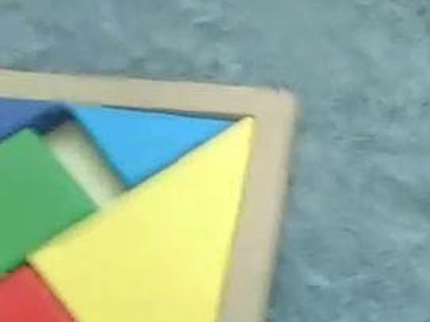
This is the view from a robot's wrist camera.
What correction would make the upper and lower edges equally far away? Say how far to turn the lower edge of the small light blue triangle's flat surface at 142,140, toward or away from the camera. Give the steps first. Normal (right, down, forward): [-0.21, -0.49, -0.84]
Result: turn it away from the camera by 32°
